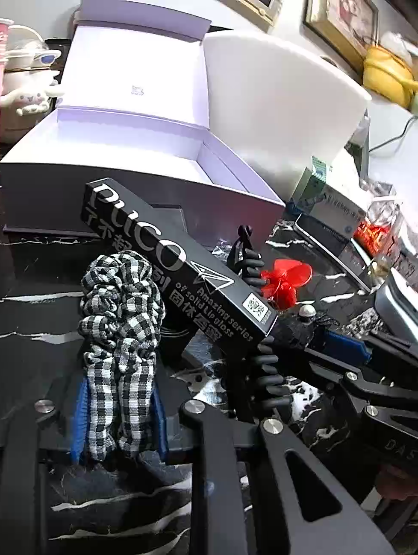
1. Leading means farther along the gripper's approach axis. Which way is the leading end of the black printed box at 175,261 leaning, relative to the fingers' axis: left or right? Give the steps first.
Ends: left 87,184; right 258,344
Axis, right to left (right, down, forward): x=-0.73, y=-0.69, z=0.06
Fingers: x=-0.35, y=-0.22, z=0.91
Result: Left.
